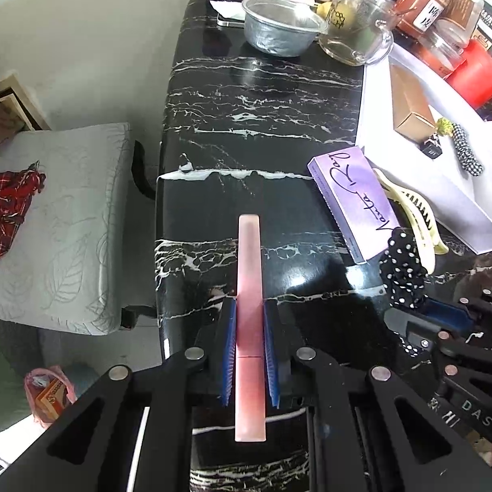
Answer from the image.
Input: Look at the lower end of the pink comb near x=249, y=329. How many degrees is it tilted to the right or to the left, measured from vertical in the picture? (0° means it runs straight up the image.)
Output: 0 degrees
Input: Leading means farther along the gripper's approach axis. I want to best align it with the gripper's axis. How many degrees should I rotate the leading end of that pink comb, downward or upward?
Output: turn it down by 56 degrees
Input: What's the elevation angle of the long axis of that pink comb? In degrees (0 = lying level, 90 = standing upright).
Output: 5 degrees
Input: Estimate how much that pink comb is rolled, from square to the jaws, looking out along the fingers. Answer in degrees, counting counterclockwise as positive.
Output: 1
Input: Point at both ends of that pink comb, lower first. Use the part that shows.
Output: x=250, y=441 and x=248, y=214
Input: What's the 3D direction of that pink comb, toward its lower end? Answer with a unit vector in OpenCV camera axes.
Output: x=0.01, y=0.96, z=-0.29
